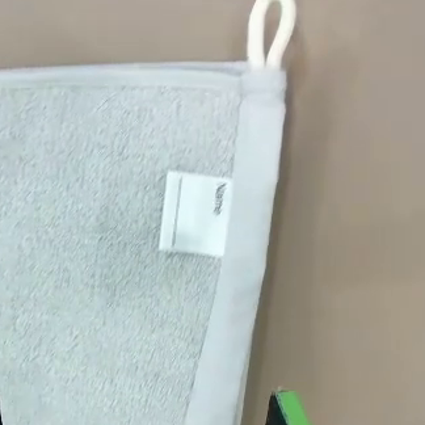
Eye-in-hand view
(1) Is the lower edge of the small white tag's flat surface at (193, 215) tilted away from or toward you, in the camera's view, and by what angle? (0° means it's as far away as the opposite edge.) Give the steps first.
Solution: Normal (right, down, forward): [-0.16, 0.07, -0.98]
Result: Away from me by 4°.
